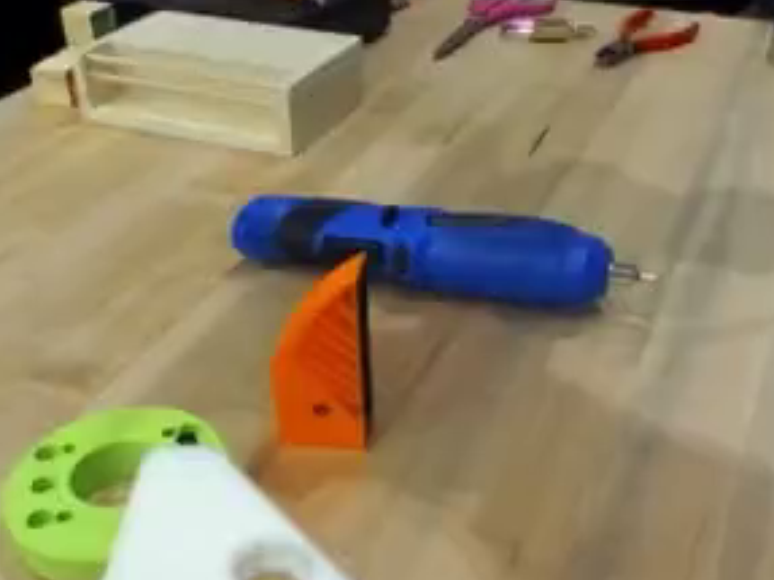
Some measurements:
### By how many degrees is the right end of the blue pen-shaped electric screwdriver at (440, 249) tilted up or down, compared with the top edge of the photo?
down by 9 degrees

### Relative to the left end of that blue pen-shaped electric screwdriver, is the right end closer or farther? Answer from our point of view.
closer

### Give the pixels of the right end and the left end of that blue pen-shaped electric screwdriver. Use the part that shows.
(650, 281) and (233, 217)

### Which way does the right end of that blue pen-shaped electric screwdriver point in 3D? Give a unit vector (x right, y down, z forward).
(0.93, 0.16, -0.33)

